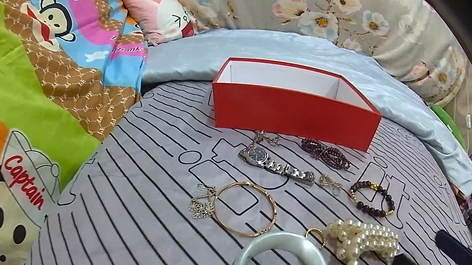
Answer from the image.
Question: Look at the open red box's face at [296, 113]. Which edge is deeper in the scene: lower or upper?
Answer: lower

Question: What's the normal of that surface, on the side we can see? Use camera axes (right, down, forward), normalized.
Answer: [-0.10, 0.54, -0.83]

